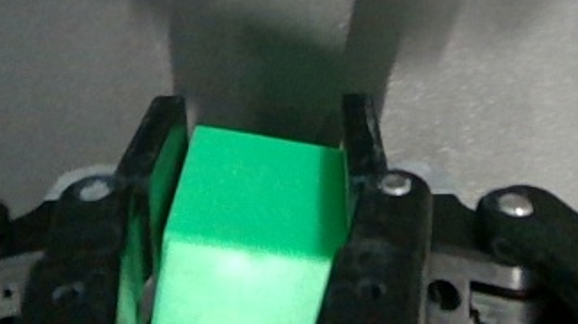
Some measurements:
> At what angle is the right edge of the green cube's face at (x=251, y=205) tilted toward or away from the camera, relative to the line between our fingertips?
Away from the camera by 6°.
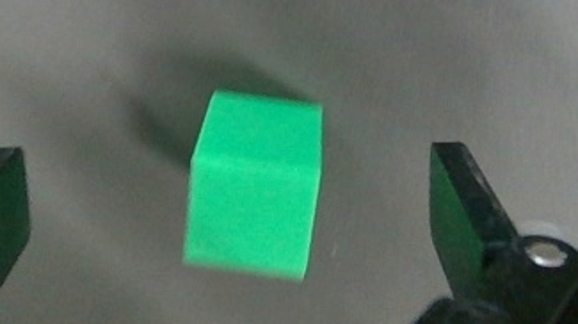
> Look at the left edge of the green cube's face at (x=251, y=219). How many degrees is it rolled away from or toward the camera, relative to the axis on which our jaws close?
Away from the camera by 4°.
